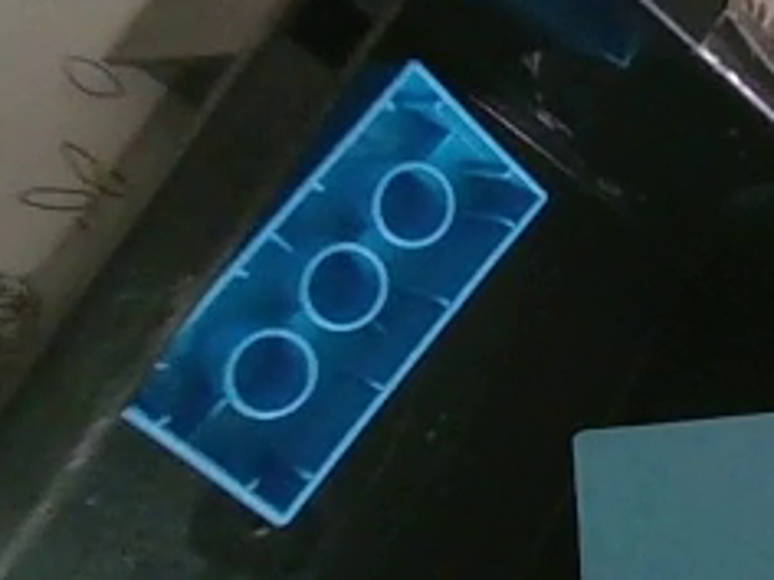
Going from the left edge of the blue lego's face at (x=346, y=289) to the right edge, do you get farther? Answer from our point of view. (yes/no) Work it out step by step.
Normal (right, down, forward): (0.39, 0.09, -0.91)
Result: Yes.
